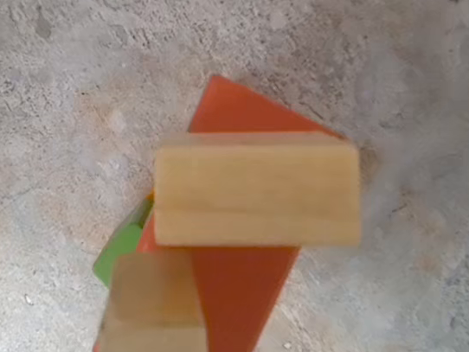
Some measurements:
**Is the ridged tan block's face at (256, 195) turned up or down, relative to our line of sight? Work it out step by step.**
Normal (right, down, forward): x=0.06, y=0.12, z=-0.99
Result: Down.

